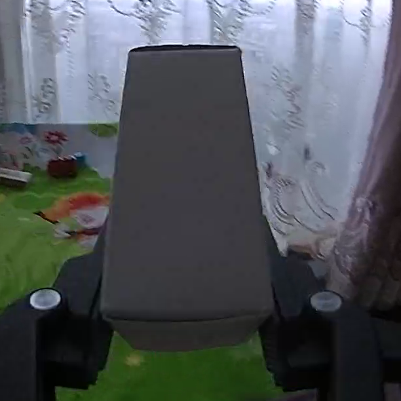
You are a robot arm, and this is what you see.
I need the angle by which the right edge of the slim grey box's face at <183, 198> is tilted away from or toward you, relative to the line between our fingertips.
toward by 1°
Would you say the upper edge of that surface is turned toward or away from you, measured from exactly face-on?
away
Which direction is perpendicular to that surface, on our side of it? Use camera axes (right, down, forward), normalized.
x=0.01, y=-0.46, z=-0.89
